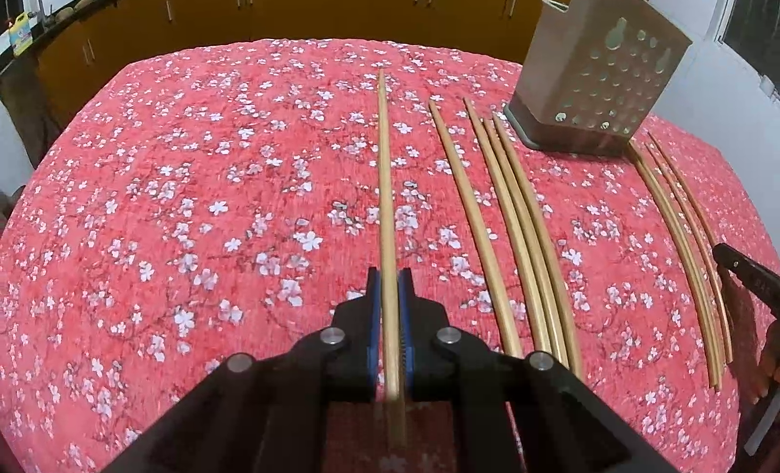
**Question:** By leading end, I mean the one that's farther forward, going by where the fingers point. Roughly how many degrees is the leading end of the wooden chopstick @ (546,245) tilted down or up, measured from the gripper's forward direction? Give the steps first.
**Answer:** Ends: upper (493,114); lower (578,382)
Axis, lower to upper (right, down, forward): (-0.02, -0.84, 0.54)
Fingers: (-0.01, -0.36, 0.93)
Result: Up by 36°

